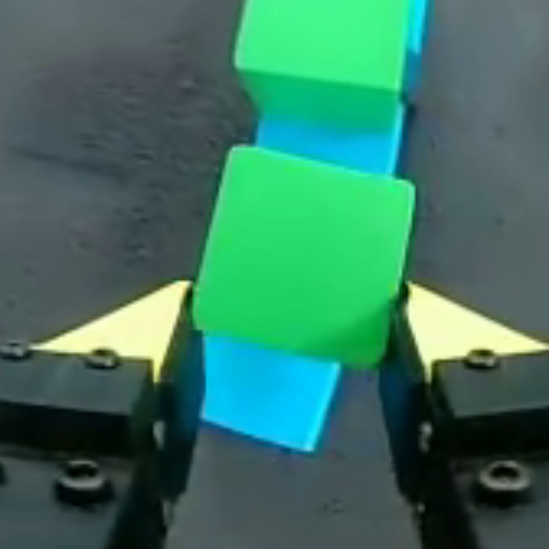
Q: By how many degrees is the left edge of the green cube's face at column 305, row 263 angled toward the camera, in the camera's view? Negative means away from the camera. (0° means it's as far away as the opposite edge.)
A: -3
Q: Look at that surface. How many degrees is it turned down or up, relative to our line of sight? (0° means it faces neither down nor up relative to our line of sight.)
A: up by 2 deg
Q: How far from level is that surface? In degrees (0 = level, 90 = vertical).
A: 2 deg
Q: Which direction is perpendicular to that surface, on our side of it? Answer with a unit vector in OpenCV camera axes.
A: [-0.10, -0.02, -0.99]
